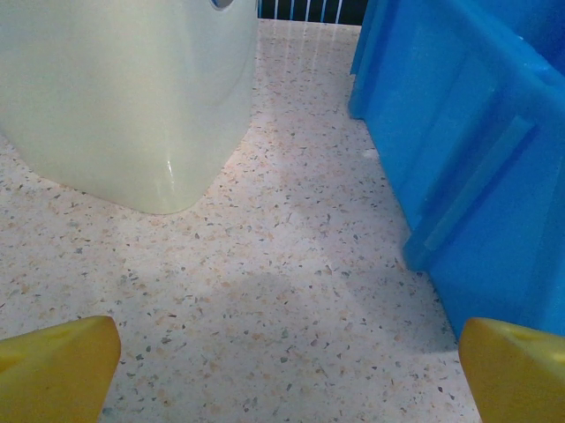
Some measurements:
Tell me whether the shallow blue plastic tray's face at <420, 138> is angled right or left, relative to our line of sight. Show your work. Normal (right, down, forward): (-0.99, 0.08, -0.06)
Result: Left.
